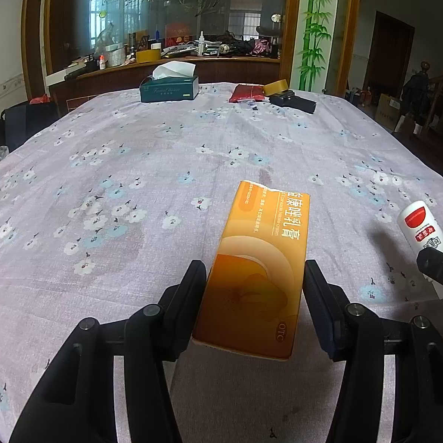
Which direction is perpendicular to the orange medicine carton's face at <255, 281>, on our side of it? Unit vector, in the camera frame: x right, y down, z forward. (-0.05, -0.60, -0.80)
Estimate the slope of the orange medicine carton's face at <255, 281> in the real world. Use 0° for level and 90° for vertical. 8 degrees.
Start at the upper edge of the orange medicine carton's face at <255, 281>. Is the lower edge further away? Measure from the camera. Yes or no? No.
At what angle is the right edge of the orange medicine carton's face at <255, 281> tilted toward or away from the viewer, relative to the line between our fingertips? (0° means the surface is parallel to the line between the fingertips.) Away from the viewer by 3 degrees.
